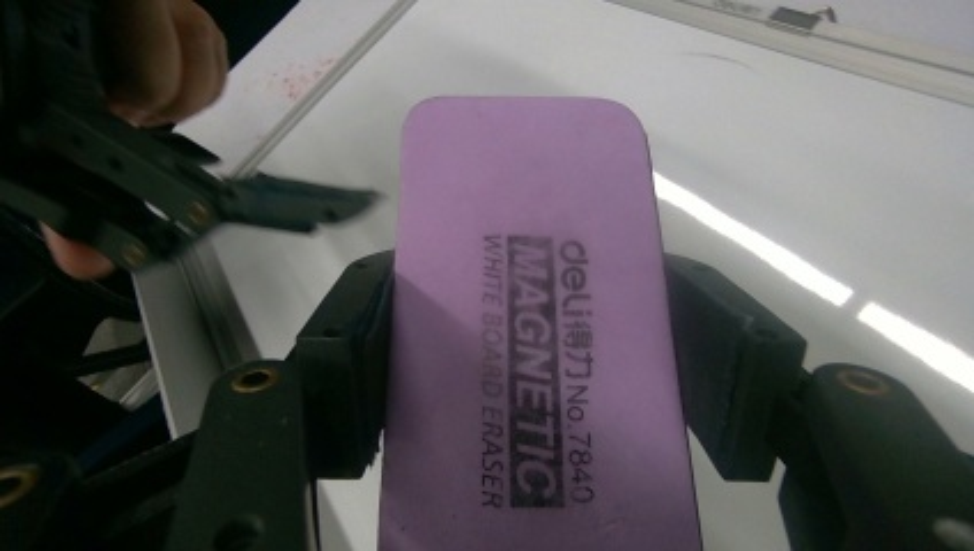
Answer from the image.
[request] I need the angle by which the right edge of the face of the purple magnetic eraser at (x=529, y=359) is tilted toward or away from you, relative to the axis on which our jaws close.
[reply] Away from me by 1°
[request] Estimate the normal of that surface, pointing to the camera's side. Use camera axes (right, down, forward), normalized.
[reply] [0.02, -0.27, -0.96]
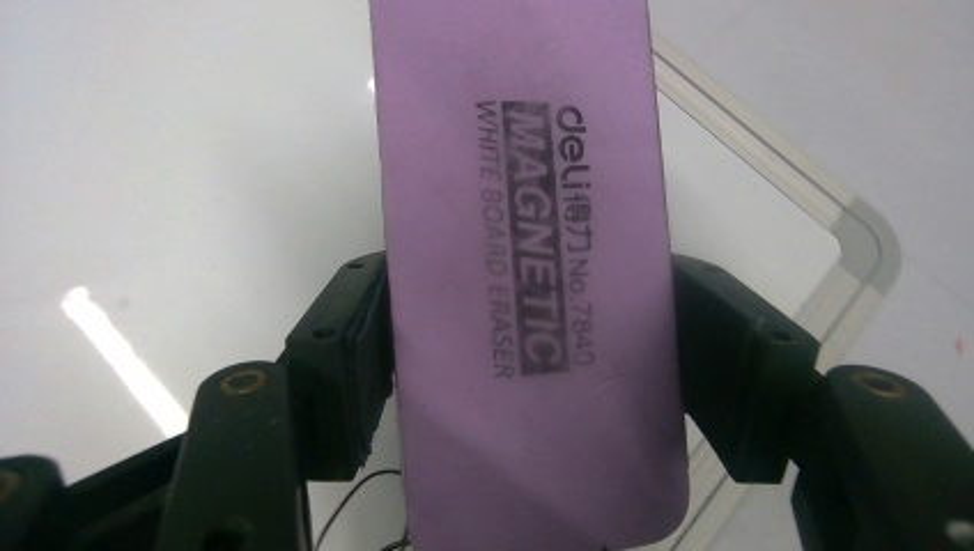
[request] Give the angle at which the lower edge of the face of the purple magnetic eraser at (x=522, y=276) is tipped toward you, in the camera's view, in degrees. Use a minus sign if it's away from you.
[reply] -1
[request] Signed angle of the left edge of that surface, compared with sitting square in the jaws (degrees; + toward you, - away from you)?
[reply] 5
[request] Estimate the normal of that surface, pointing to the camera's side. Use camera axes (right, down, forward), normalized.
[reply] [0.10, 0.02, -0.99]
